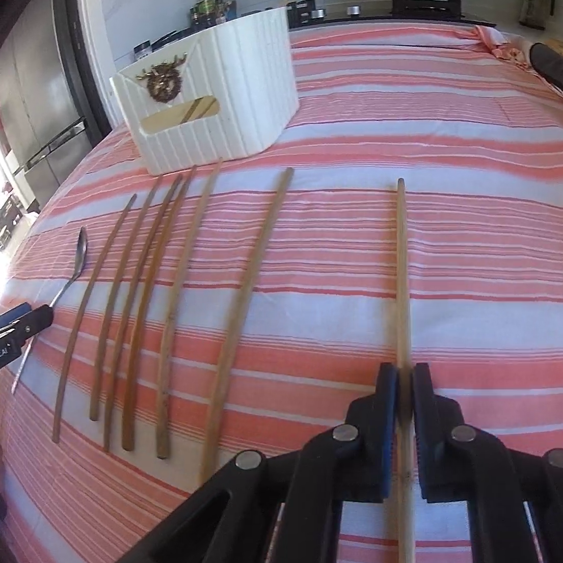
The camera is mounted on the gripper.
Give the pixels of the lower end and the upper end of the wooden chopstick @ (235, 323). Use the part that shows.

(206, 485) and (293, 168)

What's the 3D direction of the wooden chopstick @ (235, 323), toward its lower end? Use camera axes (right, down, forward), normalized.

x=-0.22, y=0.81, z=-0.55

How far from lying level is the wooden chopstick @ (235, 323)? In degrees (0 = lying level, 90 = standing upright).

0 degrees.

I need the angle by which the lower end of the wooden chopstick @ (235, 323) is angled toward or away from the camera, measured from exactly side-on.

Toward by 31 degrees.

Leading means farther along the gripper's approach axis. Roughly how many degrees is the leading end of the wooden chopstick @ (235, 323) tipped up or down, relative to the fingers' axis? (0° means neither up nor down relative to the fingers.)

Up by 40 degrees.

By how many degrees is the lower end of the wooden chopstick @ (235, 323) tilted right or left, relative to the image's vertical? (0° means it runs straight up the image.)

Left by 15 degrees.

